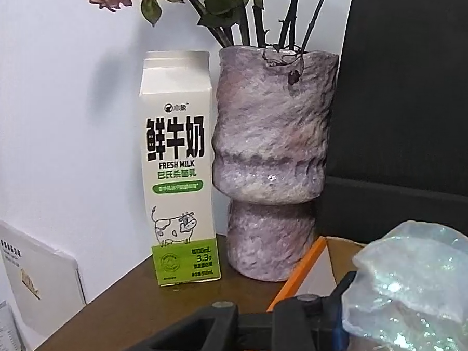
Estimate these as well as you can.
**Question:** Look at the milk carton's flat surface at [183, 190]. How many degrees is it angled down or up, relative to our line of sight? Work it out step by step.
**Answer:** Normal (right, down, forward): x=0.16, y=0.26, z=-0.95
Result: Down by 17°.

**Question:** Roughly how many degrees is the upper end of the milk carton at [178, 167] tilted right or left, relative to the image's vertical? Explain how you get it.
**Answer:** Ends: upper [181, 50]; lower [188, 283]
Result: Left by 2°.

